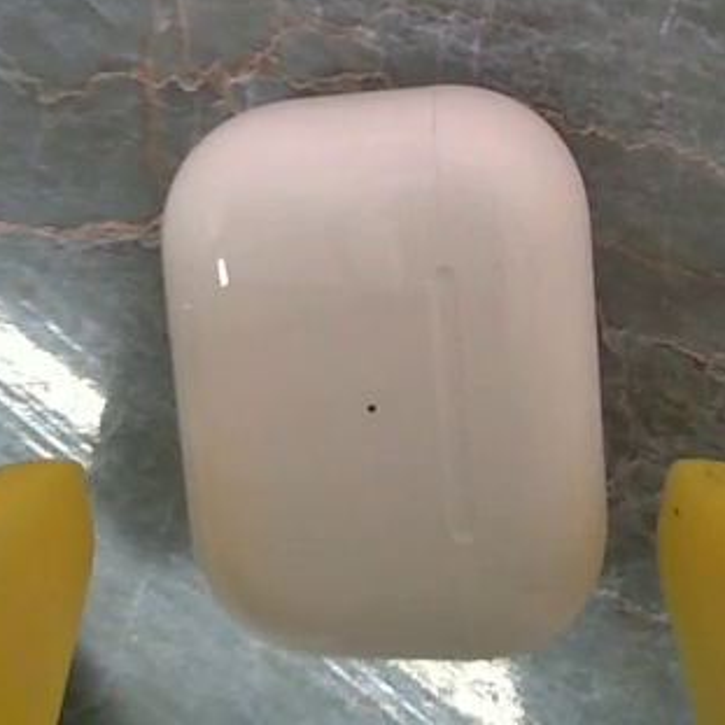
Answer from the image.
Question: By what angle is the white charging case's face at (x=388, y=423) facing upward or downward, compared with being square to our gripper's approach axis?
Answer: Upward by 21 degrees

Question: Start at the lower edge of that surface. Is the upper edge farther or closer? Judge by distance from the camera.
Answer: Closer

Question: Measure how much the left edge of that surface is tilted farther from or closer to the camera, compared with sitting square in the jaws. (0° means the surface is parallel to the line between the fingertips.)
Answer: Farther from the camera by 4 degrees

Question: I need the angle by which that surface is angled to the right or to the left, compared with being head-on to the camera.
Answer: To the left by 3 degrees

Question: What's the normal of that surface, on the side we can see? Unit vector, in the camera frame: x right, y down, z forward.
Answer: x=-0.08, y=0.30, z=-0.95

